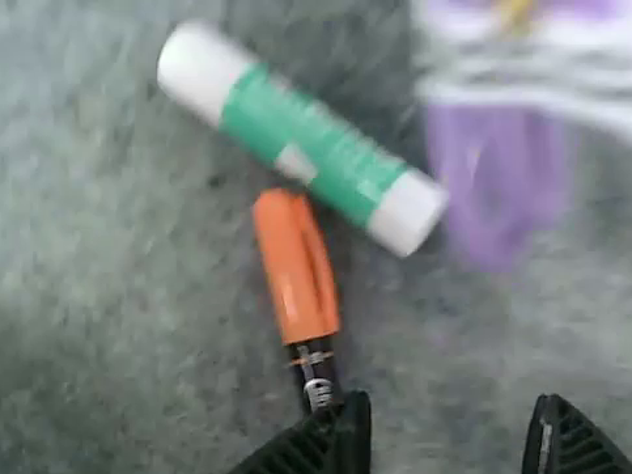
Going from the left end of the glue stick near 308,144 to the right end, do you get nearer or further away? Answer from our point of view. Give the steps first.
Ends: right 430,231; left 166,43
Axis, left to right (right, down, forward): [0.78, 0.56, -0.28]
Result: Nearer.
